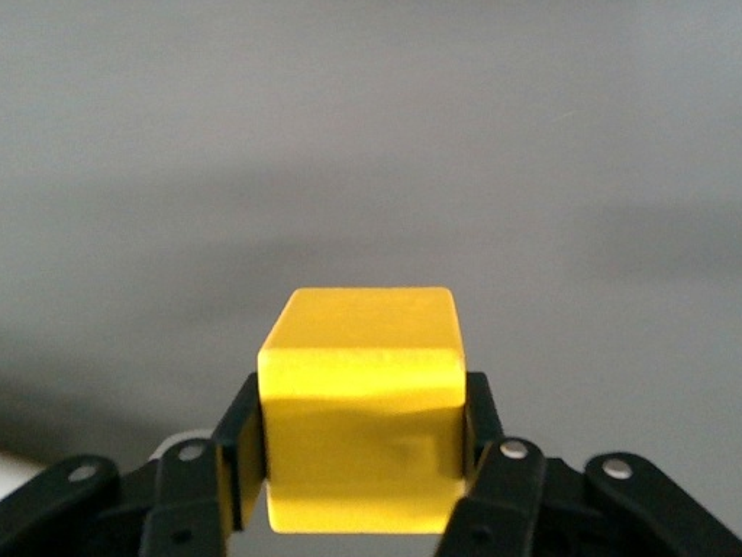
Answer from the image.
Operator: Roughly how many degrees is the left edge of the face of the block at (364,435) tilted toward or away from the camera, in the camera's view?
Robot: Away by 1 degree.
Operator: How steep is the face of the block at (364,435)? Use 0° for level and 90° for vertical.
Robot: 10 degrees.
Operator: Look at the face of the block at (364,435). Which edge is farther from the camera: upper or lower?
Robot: Lower.
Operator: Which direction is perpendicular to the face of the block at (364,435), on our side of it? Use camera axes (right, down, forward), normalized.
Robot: (0.00, 0.30, -0.95)
